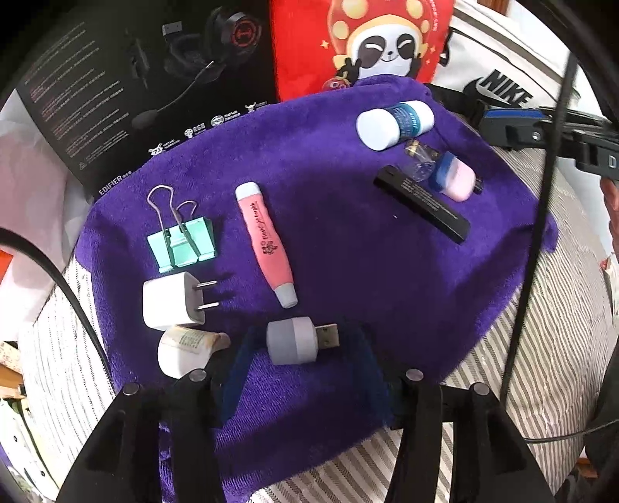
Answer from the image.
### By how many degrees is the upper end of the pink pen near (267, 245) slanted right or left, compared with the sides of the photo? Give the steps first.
Ends: upper (245, 183); lower (290, 307)
Result: Left by 20 degrees

